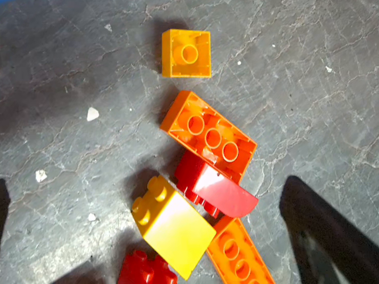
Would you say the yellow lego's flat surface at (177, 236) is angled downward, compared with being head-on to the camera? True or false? true
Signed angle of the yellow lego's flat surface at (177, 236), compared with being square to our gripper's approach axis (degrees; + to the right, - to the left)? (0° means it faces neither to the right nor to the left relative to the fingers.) 19
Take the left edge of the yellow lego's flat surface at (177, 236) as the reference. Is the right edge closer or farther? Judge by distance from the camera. farther
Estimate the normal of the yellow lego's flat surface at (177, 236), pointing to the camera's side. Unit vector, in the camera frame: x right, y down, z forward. x=0.43, y=0.17, z=-0.89
